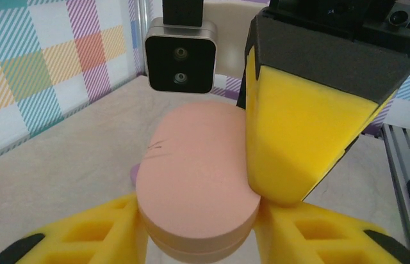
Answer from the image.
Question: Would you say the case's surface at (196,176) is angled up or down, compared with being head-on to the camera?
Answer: up

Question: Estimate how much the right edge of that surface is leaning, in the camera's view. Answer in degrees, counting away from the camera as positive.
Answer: -2

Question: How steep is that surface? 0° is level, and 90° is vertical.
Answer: 14 deg

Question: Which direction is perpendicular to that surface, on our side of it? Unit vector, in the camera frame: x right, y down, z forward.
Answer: [0.00, -0.64, -0.77]

